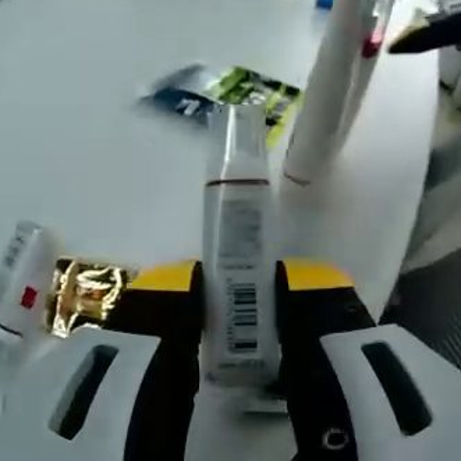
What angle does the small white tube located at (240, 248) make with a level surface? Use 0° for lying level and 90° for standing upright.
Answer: 15°
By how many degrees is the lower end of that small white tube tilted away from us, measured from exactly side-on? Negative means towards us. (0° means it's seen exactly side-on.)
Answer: -12
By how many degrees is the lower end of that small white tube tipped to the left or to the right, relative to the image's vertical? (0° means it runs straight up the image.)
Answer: right by 1°
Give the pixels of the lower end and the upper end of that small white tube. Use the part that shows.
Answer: (240, 387) and (237, 106)
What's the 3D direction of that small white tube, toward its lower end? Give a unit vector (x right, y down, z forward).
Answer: x=0.00, y=0.98, z=-0.22
